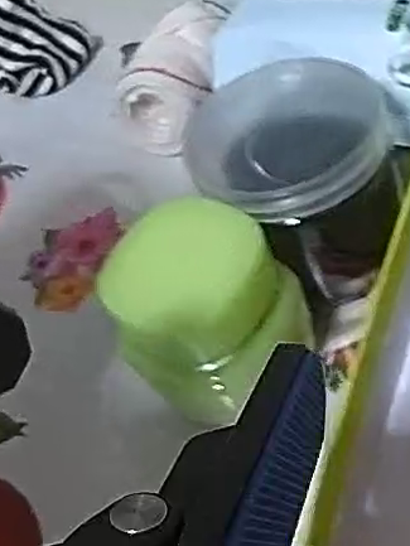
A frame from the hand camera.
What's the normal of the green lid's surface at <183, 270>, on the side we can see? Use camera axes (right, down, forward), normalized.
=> [-0.33, -0.57, -0.75]
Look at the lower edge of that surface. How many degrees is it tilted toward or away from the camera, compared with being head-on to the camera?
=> toward by 38°
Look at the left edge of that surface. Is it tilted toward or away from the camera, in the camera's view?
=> away
